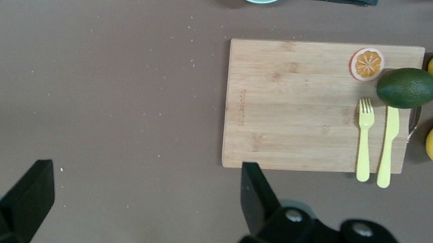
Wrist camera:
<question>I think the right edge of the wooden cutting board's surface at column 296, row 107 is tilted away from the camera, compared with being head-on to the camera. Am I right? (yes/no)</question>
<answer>yes</answer>
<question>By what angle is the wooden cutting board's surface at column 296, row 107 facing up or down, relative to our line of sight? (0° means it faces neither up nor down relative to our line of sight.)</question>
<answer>down by 21 degrees</answer>
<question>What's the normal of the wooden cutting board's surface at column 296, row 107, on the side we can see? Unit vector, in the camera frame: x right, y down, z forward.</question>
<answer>x=0.10, y=0.39, z=-0.92</answer>
